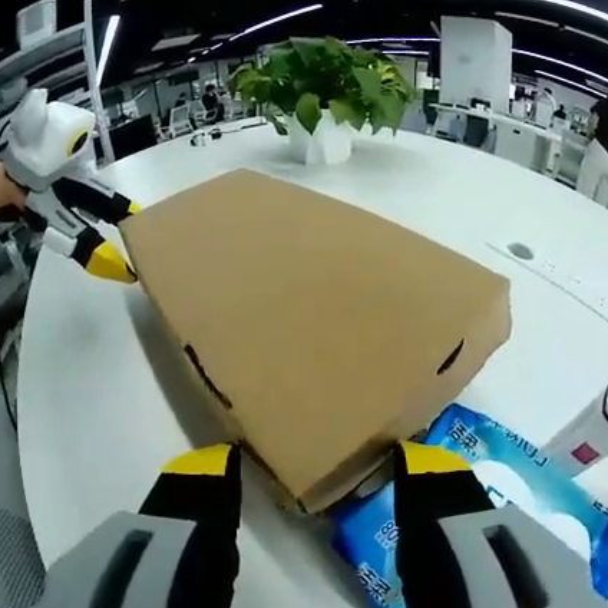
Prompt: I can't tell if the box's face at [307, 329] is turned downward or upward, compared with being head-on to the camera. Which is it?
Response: upward

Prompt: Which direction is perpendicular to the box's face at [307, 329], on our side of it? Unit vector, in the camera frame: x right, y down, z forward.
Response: [-0.11, -0.72, -0.68]

